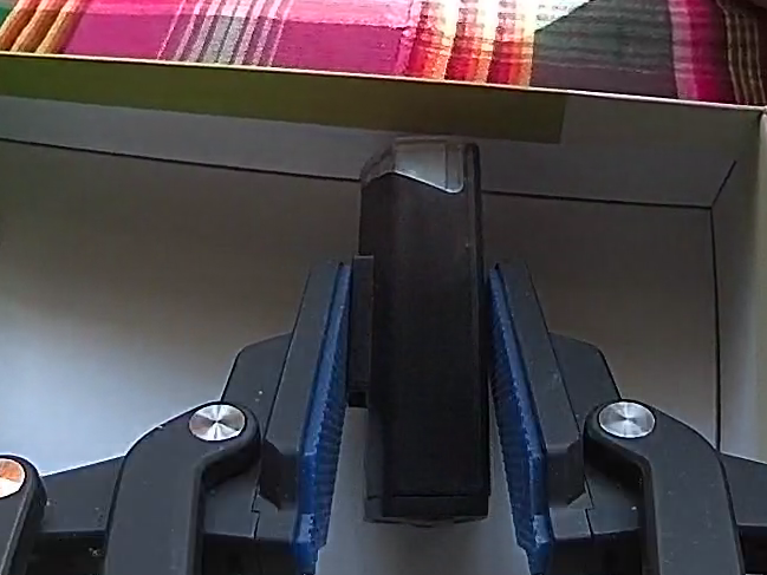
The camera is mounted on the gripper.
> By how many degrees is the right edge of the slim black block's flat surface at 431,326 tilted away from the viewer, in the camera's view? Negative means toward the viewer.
5
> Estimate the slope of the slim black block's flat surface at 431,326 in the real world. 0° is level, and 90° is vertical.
8 deg
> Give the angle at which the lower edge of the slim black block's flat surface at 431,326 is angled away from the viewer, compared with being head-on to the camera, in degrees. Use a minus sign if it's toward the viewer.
-18
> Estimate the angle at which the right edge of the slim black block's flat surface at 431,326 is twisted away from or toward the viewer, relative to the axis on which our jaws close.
away by 3 deg
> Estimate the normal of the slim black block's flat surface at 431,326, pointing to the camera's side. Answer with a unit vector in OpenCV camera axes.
[0.03, -0.35, -0.93]
